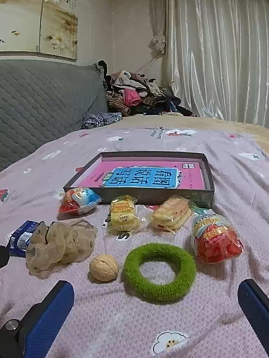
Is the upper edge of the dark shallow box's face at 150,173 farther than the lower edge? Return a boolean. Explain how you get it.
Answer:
Normal (right, down, forward): x=-0.09, y=-0.90, z=-0.43
Result: True
